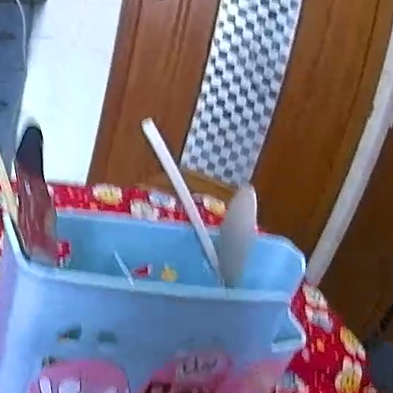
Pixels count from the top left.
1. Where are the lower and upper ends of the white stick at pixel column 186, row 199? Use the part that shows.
column 221, row 280 and column 145, row 119
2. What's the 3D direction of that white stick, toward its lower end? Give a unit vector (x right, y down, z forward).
(0.42, 0.90, 0.10)
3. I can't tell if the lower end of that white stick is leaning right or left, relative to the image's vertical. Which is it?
Right.
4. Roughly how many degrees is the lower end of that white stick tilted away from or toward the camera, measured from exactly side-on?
6° away.
